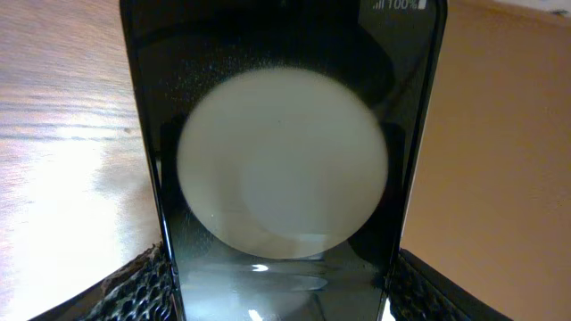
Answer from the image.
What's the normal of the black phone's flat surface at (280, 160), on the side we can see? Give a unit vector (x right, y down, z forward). x=-0.01, y=0.35, z=-0.94
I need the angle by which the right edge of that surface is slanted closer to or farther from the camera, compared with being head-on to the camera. closer to the camera by 2°
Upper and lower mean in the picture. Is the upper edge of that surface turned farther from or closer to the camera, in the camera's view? closer to the camera
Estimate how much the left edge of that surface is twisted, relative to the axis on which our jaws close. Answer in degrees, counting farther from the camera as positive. 0
